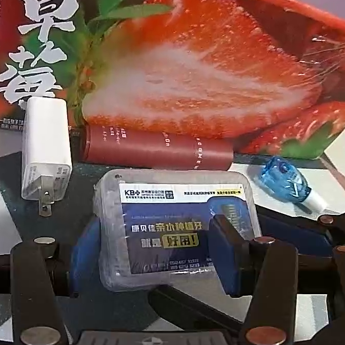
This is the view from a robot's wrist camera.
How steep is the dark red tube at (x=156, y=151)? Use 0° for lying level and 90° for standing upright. 1°
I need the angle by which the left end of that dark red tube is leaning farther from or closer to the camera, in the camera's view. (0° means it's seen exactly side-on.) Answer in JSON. {"direction": "closer", "degrees": 20}
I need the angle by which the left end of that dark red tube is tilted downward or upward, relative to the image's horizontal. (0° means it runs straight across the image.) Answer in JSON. {"direction": "up", "degrees": 6}
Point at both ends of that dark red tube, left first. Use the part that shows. (x=80, y=142) and (x=233, y=159)
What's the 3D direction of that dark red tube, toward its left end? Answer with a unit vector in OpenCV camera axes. x=-0.92, y=-0.08, z=-0.38
